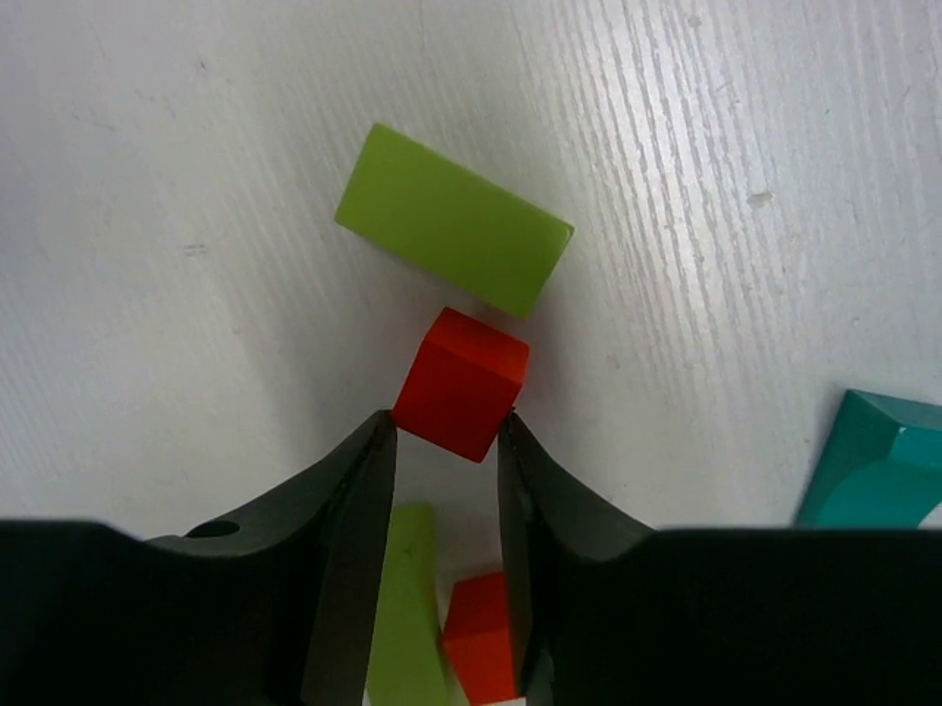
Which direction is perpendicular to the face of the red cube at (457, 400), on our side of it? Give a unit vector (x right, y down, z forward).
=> [-0.12, 0.25, -0.96]
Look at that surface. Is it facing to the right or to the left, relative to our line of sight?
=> left
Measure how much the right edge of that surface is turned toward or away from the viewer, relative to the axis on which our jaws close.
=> toward by 6 deg
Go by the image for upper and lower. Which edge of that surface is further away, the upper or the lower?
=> lower
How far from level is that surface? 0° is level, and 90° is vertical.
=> 1 deg
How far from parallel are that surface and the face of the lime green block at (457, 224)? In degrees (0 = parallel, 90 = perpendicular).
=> 3 deg
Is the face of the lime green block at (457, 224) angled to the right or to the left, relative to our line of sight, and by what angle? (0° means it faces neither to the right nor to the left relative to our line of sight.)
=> left by 9 deg
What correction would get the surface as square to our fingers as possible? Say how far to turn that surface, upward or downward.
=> turn it down by 33 deg
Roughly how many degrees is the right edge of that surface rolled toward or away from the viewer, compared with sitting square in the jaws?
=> toward by 7 deg
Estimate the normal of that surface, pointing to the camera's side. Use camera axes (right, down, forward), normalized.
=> [-0.13, 0.29, -0.95]
